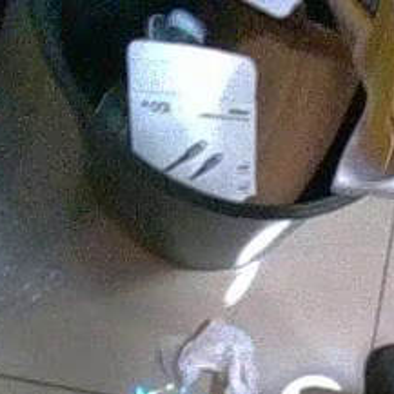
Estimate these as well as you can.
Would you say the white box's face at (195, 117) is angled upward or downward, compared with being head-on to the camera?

up

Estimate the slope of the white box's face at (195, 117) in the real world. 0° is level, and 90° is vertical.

6°

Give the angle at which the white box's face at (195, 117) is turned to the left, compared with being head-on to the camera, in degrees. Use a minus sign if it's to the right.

-15

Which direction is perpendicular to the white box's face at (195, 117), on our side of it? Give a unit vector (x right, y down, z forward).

[0.24, -0.14, -0.96]

